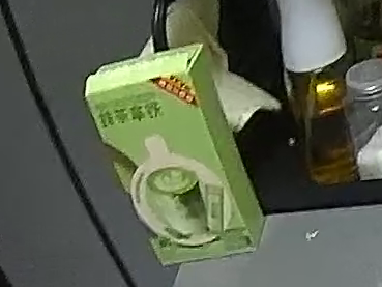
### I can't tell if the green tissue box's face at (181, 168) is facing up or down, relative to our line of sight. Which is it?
Down

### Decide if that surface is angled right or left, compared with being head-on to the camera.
Left

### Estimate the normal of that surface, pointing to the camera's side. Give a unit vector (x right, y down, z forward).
[-0.28, 0.58, -0.76]

